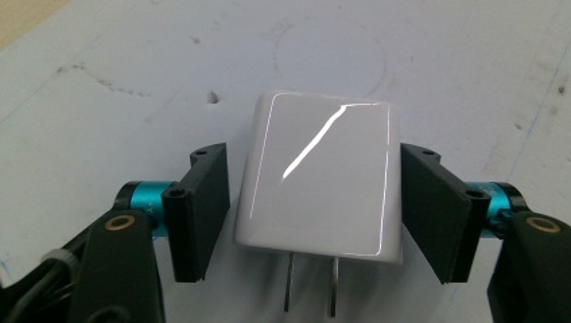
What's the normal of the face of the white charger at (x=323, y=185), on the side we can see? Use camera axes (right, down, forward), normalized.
(0.00, -0.29, -0.96)
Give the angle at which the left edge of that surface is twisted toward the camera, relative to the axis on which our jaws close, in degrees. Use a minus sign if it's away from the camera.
0
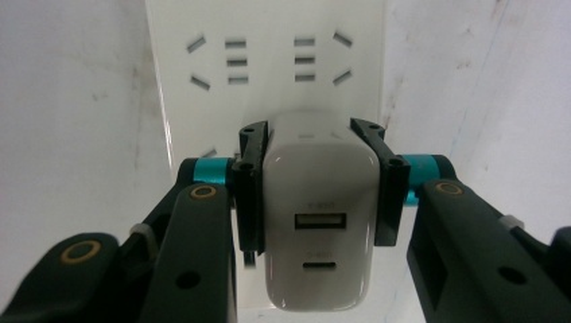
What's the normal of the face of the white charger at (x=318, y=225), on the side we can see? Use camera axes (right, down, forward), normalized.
(0.01, 0.30, -0.96)
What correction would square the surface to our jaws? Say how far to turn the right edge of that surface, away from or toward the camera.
0 deg
